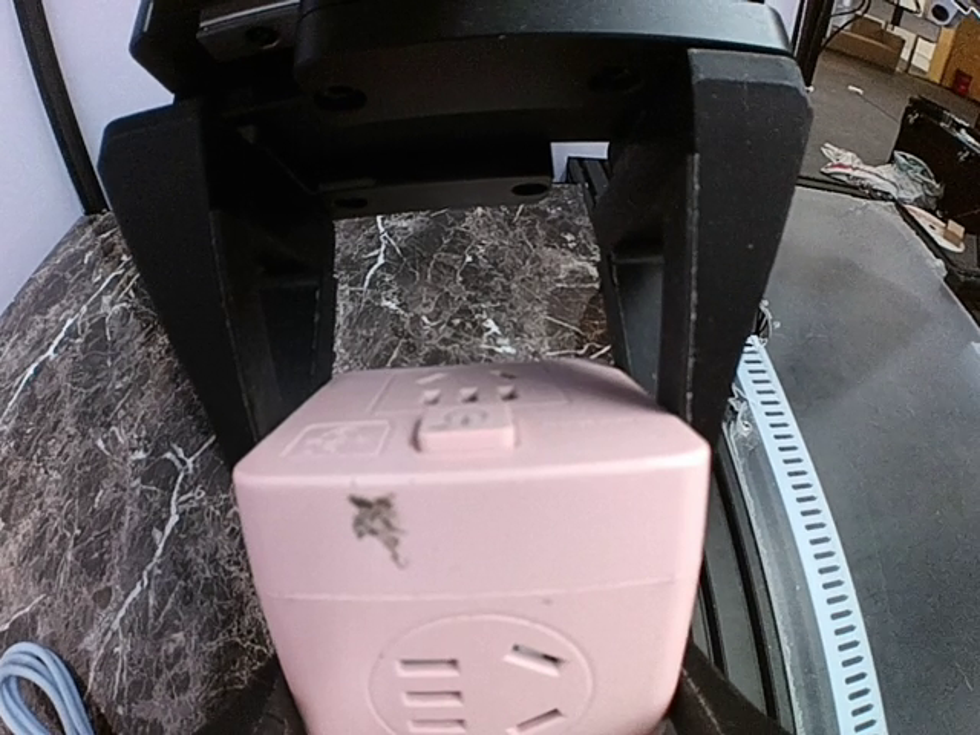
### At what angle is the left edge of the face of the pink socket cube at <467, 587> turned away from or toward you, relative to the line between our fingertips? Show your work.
Normal (right, down, forward): [0.02, 0.19, -0.98]
Line between the fingertips: [1.00, -0.02, 0.01]
Result: 0 deg

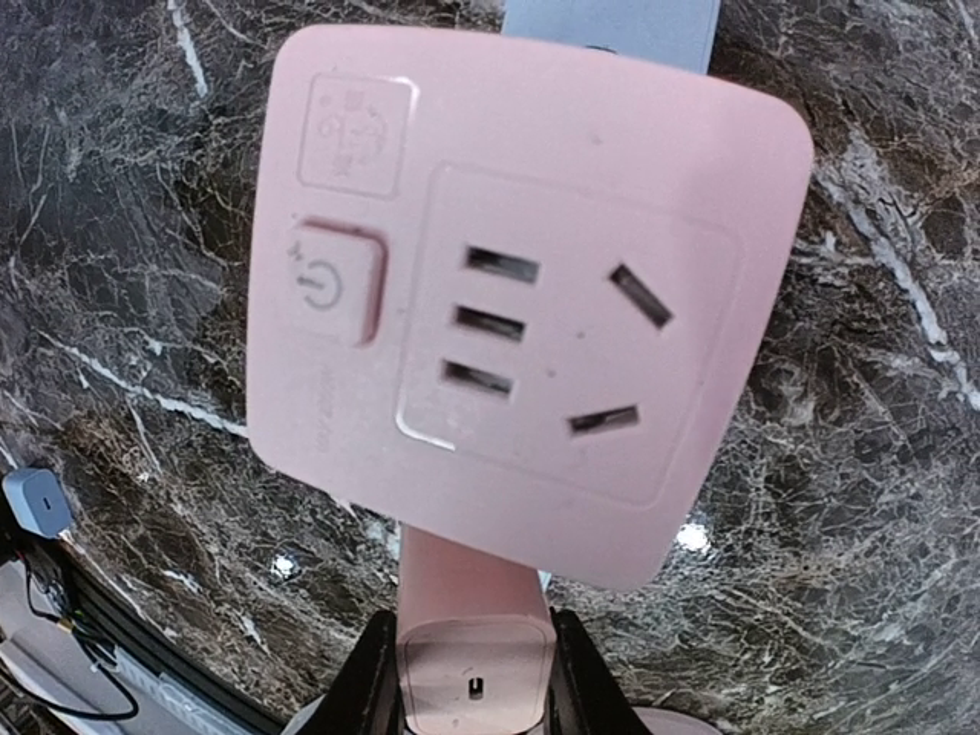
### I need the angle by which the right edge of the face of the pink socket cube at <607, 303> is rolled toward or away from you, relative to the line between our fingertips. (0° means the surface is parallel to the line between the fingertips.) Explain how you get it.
Normal (right, down, forward): [-0.26, 0.32, -0.91]
Line between the fingertips: [1.00, -0.01, 0.02]
Result: Toward by 16 deg

